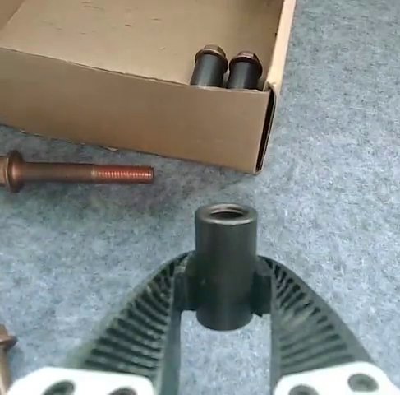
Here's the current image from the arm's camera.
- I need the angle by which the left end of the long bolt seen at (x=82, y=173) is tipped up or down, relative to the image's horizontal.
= up by 2 degrees
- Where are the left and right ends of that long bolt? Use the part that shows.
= (x=0, y=171) and (x=154, y=175)
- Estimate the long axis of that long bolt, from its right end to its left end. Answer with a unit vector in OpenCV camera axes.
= (-1.00, -0.02, -0.05)
